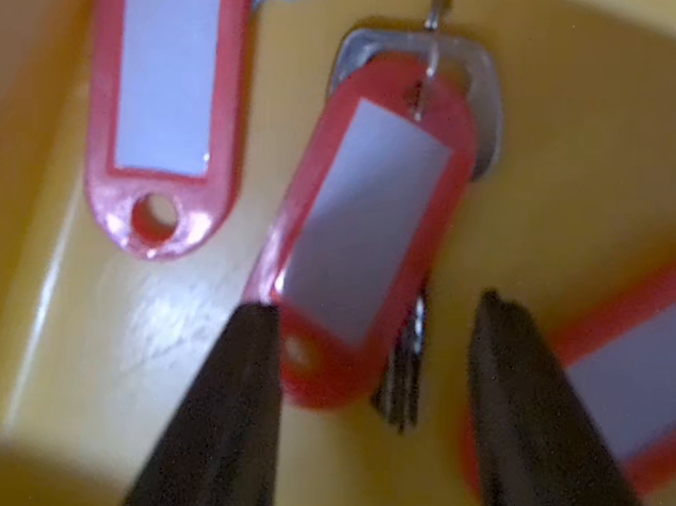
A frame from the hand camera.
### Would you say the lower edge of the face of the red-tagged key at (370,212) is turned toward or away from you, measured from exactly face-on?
away

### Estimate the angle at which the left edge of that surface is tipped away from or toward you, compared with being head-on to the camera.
away by 3°

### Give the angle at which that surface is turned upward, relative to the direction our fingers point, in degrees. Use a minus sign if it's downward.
29

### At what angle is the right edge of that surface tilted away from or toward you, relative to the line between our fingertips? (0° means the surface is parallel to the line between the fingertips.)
toward by 2°

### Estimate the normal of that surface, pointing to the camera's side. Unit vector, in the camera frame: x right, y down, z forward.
x=-0.09, y=0.36, z=-0.93

